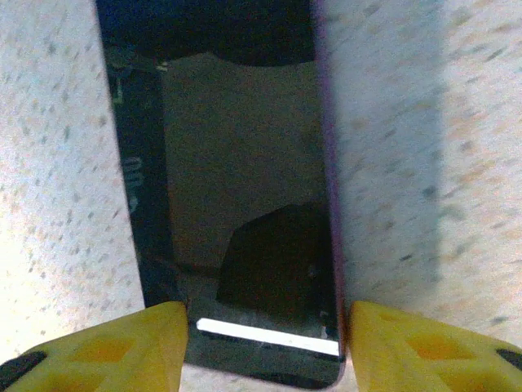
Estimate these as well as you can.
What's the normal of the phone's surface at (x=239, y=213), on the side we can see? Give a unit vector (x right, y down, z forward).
x=-0.39, y=0.16, z=-0.91

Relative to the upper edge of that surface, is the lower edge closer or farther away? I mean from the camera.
farther away

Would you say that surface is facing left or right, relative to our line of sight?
left

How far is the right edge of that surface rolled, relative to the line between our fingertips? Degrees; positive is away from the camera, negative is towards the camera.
-22

